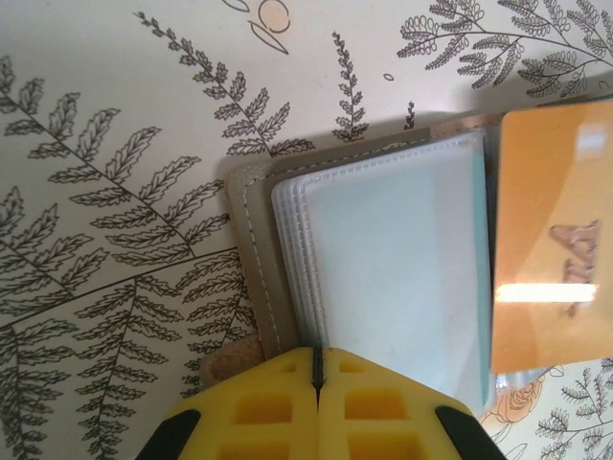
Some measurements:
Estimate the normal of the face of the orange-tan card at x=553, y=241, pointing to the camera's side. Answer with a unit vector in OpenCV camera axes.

x=0.08, y=0.27, z=-0.96

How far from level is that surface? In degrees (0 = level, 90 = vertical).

21 degrees

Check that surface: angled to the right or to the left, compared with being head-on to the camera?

Right

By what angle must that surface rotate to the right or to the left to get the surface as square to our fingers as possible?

Turn it 6 degrees left

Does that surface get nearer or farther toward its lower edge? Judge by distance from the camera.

Farther

